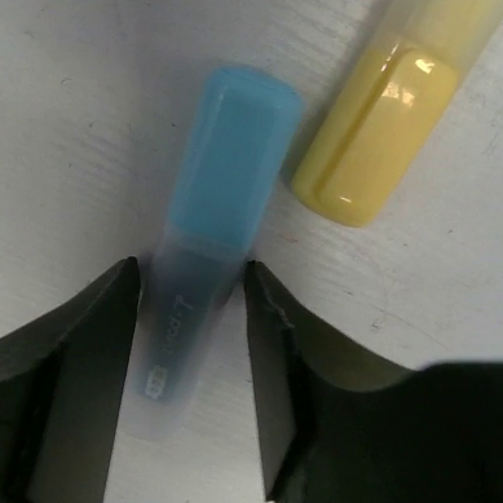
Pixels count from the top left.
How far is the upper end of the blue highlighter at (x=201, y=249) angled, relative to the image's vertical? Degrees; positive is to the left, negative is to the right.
-18

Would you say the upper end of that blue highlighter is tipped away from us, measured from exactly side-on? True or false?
false

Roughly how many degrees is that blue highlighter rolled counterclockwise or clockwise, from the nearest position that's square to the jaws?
18 deg CW

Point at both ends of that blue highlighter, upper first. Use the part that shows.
(x=259, y=72) and (x=139, y=434)

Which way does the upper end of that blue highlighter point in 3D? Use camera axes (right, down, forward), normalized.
[0.32, -0.85, -0.43]

